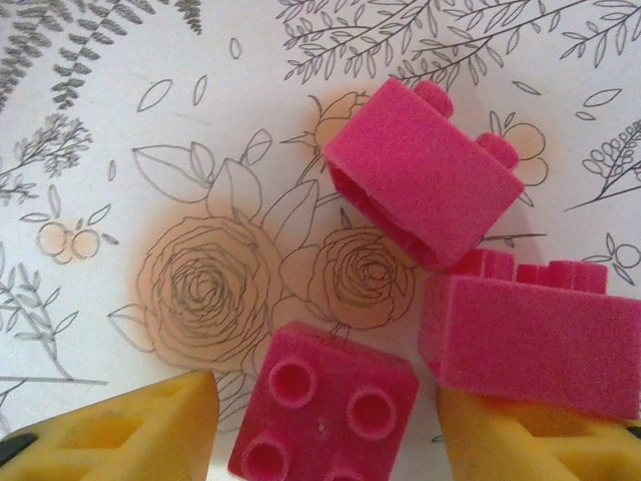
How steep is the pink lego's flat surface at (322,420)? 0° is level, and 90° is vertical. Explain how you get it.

Normal (right, down, forward): [-0.14, -0.14, -0.98]
Up: [-0.12, -0.09, -0.99]
Result: 3°

